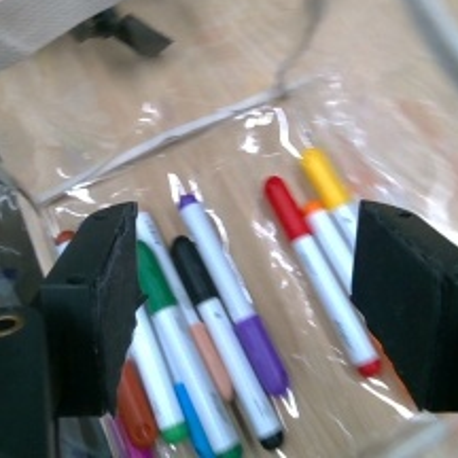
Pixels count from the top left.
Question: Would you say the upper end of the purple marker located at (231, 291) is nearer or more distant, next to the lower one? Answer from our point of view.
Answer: more distant

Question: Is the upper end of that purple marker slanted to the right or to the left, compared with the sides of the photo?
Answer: left

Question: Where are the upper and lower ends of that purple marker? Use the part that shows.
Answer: (185, 195) and (282, 394)

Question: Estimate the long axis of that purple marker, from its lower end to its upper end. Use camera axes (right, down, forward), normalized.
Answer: [-0.43, -0.85, 0.31]

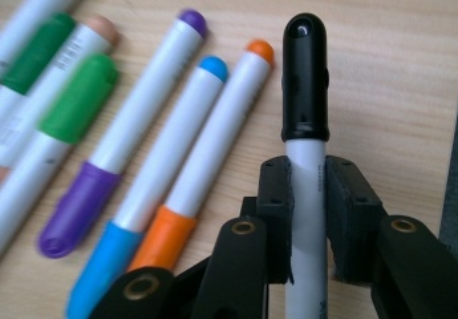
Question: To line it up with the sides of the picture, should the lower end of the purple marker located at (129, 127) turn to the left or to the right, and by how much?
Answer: turn it right by 32 degrees

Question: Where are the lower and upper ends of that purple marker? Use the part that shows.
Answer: (50, 257) and (199, 13)

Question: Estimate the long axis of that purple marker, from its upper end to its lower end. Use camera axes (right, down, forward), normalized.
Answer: [-0.49, 0.87, -0.01]

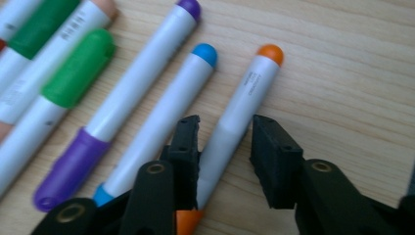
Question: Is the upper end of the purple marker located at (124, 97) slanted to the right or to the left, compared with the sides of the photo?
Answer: right

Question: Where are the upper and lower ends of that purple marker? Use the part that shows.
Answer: (196, 1) and (41, 210)

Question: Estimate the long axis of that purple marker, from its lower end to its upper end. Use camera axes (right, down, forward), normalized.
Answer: [0.58, -0.81, 0.05]

